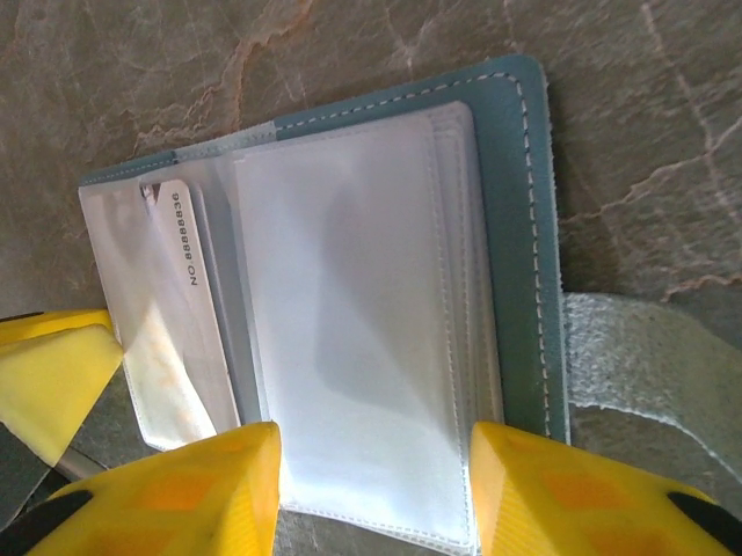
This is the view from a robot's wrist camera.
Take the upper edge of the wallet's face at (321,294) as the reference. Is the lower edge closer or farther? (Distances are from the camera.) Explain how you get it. Normal (right, down, forward): x=-0.51, y=0.24, z=-0.82
Result: farther
